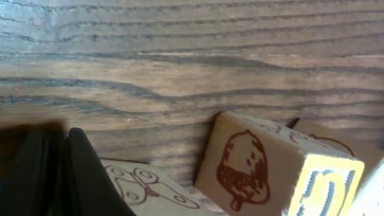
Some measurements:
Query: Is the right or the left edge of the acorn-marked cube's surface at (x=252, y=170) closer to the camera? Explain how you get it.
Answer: Normal (right, down, forward): (-0.64, -0.12, -0.76)
Result: right
